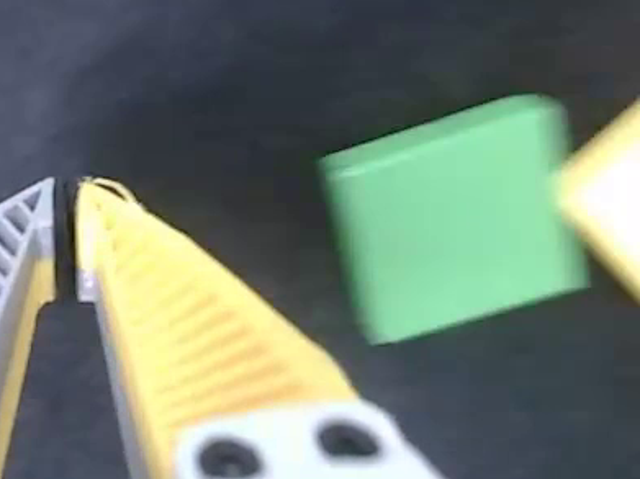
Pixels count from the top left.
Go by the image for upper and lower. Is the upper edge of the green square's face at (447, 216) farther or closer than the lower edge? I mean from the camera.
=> Closer
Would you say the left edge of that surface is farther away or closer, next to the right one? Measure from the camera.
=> Closer
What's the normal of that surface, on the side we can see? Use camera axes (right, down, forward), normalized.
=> (0.25, 0.48, -0.84)
